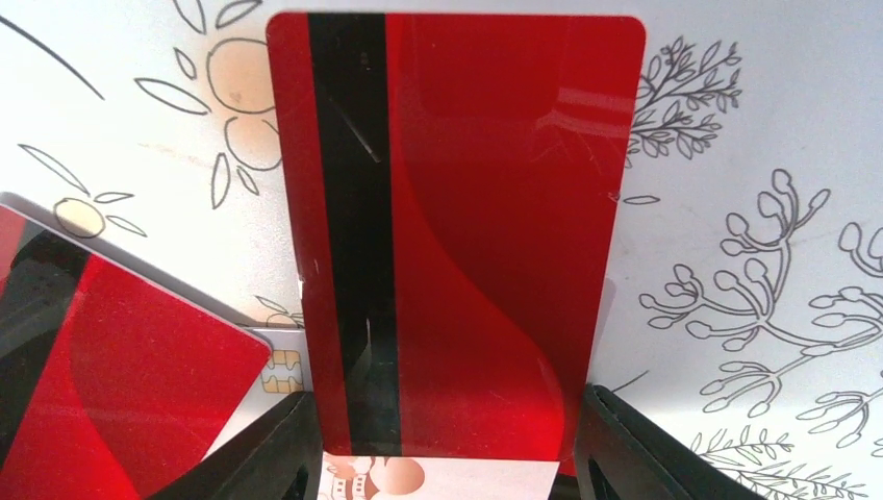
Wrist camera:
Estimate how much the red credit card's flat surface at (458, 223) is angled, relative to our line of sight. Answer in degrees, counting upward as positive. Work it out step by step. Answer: Normal (right, down, forward): x=-0.03, y=0.43, z=-0.90
Result: -22
